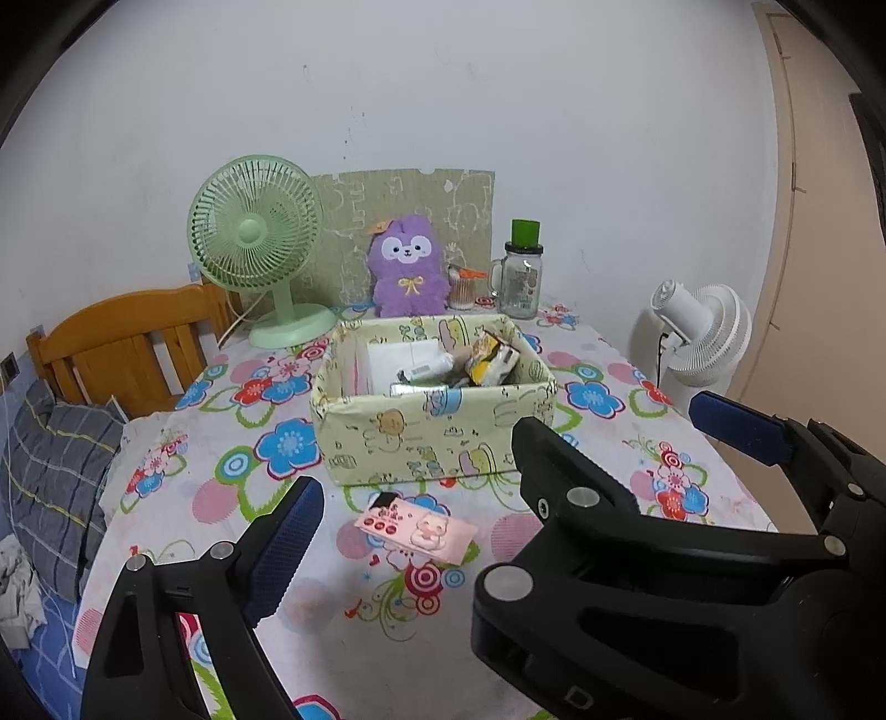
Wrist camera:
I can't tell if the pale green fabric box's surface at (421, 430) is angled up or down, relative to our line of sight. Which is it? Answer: Down
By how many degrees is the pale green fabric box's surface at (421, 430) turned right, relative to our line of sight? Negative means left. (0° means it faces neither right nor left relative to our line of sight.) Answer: 9
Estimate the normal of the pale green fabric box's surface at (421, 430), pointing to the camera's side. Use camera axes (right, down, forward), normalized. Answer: [0.16, 0.49, -0.85]
